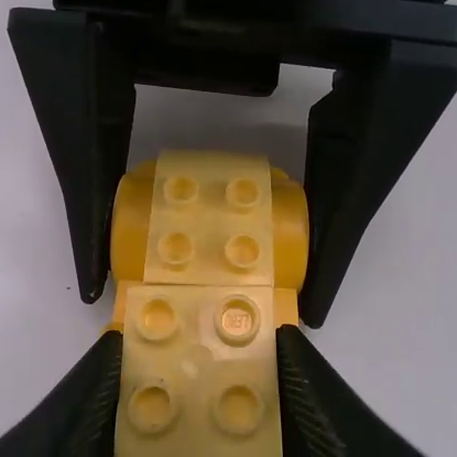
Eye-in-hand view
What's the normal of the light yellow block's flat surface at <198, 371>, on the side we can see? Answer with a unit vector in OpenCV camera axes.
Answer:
x=0.08, y=-0.46, z=-0.88
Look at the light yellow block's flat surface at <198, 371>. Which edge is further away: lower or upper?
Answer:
upper
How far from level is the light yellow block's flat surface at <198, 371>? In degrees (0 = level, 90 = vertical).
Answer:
2 degrees
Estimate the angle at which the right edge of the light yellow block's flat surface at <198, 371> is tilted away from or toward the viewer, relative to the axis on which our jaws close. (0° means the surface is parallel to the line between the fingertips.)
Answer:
away by 1 degree
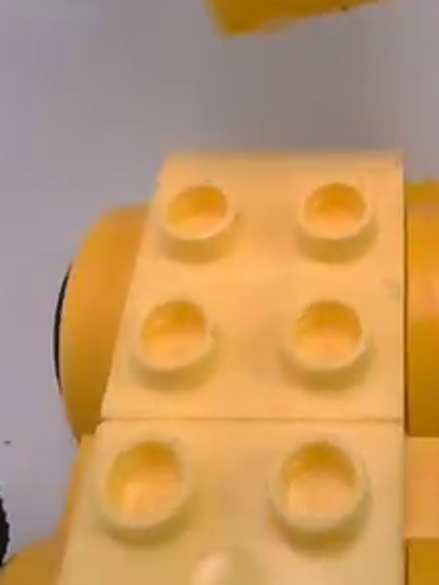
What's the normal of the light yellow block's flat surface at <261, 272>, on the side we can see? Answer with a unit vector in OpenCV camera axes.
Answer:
x=-0.18, y=-0.54, z=-0.82
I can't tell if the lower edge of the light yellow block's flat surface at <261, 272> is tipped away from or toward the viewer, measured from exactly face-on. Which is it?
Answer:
toward
